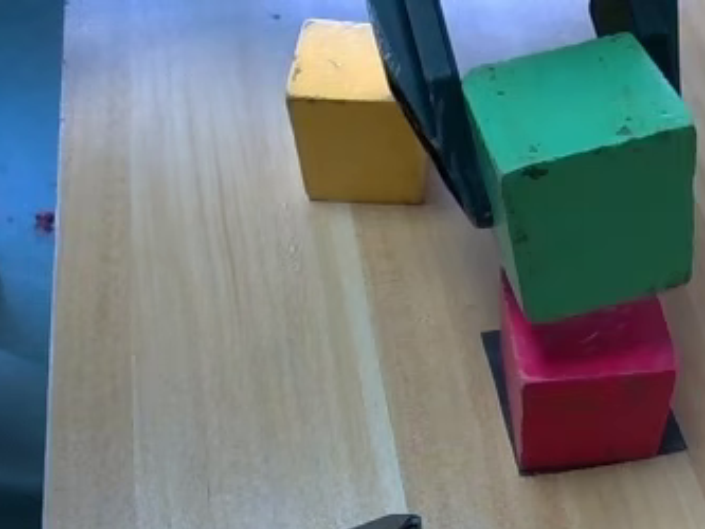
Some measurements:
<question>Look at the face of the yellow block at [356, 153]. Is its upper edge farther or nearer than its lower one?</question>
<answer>nearer</answer>
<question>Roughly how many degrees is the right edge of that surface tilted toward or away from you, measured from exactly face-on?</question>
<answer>toward me by 11°</answer>
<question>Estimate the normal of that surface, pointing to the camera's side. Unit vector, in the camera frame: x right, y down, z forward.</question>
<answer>(-0.15, 0.69, -0.70)</answer>
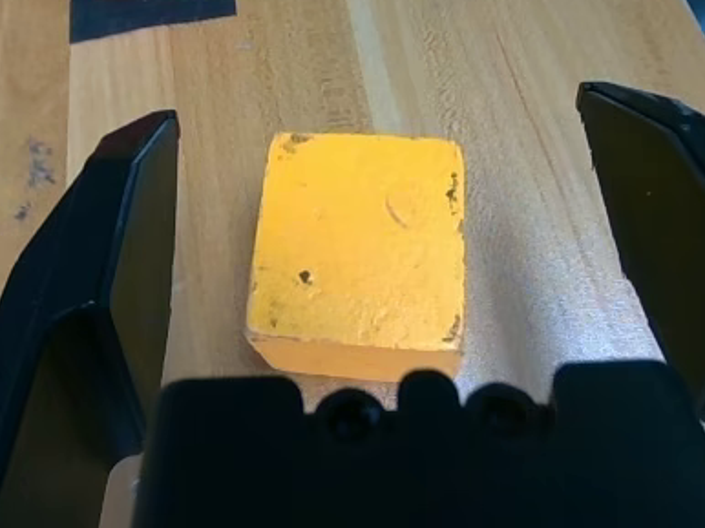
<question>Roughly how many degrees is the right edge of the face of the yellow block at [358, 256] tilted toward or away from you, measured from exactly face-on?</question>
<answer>toward me by 1°</answer>
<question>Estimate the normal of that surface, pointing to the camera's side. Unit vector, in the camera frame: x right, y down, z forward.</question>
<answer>(-0.02, -0.30, -0.95)</answer>
